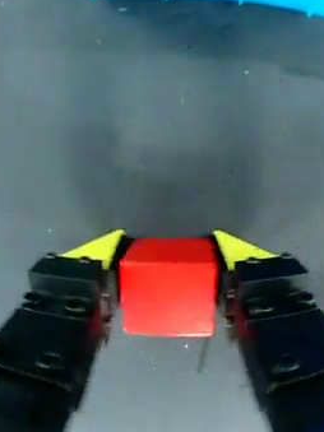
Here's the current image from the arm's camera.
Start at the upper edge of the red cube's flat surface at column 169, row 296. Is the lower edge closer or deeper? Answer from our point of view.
Deeper

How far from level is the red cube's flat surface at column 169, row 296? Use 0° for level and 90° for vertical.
3°

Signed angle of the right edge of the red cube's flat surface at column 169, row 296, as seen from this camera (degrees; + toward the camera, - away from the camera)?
6

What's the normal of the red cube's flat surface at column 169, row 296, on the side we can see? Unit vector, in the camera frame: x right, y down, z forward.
x=-0.12, y=0.15, z=-0.98

